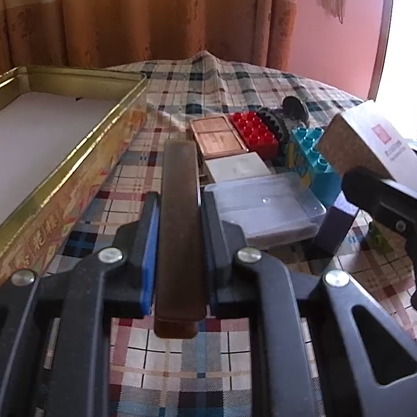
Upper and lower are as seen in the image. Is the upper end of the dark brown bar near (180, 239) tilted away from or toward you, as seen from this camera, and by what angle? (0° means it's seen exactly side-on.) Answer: Away by 37 deg.
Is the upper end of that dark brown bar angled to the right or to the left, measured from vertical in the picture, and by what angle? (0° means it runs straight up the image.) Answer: Left by 1 deg.
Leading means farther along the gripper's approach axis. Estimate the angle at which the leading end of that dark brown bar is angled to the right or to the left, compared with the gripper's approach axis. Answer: Left by 1 deg.
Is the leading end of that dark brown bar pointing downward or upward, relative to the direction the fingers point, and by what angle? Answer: Up by 21 deg.
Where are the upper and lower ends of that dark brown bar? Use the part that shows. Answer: (177, 139) and (182, 338)
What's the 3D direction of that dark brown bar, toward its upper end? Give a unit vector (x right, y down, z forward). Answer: x=-0.09, y=-0.79, z=0.61
